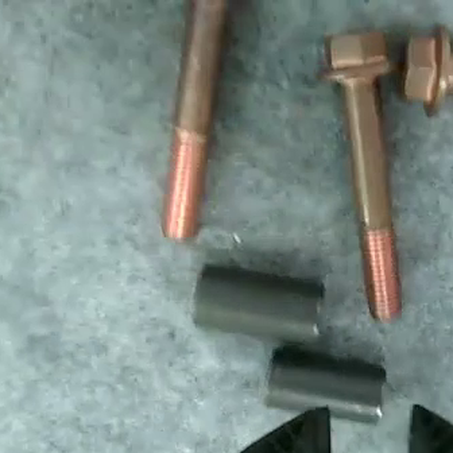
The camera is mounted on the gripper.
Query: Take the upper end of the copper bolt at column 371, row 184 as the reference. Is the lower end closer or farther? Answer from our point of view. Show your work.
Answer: Ends: lower column 386, row 320; upper column 354, row 33
Axis, upper to lower (right, down, forward): (0.20, 0.94, 0.29)
Result: farther
